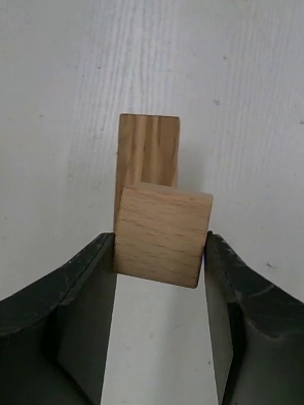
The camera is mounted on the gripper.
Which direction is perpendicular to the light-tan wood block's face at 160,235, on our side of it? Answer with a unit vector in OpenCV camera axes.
x=-0.15, y=0.13, z=-0.98
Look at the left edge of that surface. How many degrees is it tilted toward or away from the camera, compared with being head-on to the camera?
7 degrees away from the camera.
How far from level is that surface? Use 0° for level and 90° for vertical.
5 degrees.
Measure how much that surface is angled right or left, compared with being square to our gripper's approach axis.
7 degrees left.
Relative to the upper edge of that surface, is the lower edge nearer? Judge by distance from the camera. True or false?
False.
